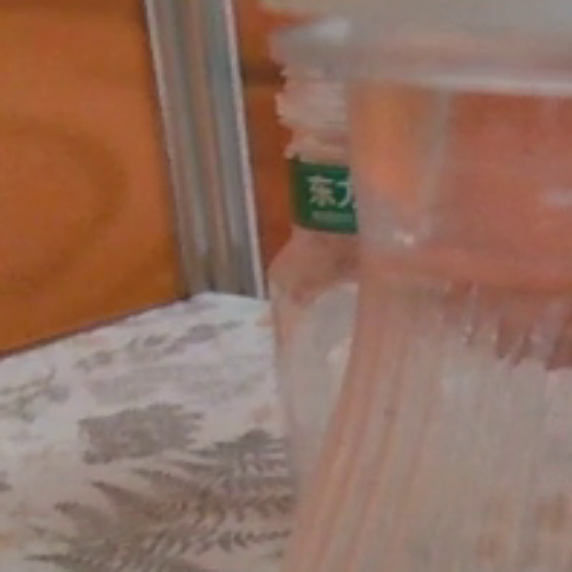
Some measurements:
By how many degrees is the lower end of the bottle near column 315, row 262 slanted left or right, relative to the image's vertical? Left by 1 degree
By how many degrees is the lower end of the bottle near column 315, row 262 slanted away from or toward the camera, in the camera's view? Away by 6 degrees
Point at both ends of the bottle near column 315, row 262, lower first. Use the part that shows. column 309, row 481 and column 321, row 18
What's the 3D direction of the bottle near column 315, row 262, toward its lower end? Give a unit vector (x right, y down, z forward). x=-0.06, y=0.99, z=0.12
